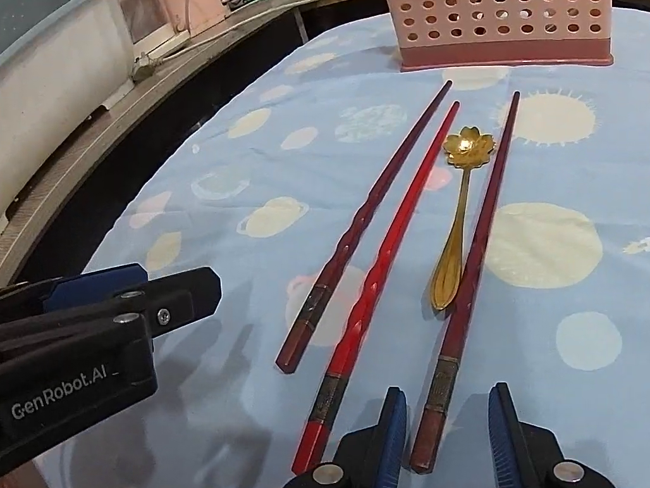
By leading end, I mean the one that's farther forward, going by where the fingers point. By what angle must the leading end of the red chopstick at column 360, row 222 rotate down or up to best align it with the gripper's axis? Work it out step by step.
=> Ends: upper column 451, row 81; lower column 282, row 371
Axis, lower to upper (right, down, forward): [0.44, -0.73, 0.52]
Fingers: [0.30, -0.11, 0.95]
Result: turn it 43° down
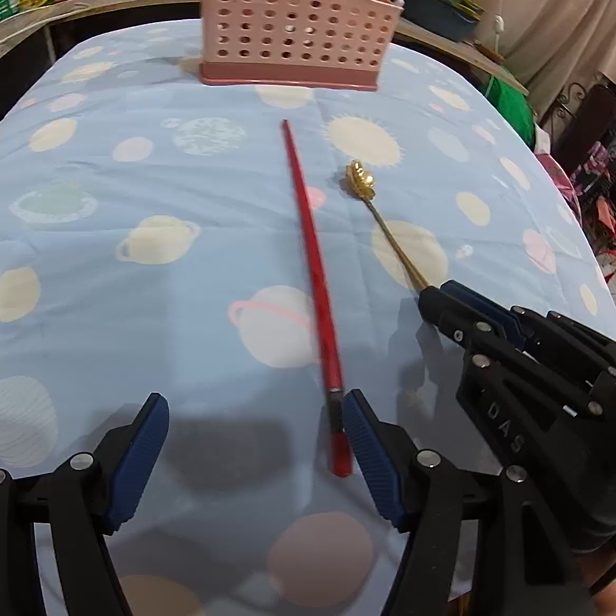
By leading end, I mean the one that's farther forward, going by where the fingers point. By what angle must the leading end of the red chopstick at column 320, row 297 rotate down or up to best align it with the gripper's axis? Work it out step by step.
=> Ends: upper column 284, row 119; lower column 342, row 476
Axis, lower to upper (right, down, forward): [-0.13, -0.91, 0.41]
Fingers: [-0.17, -0.26, 0.95]
Result: turn it 50° down
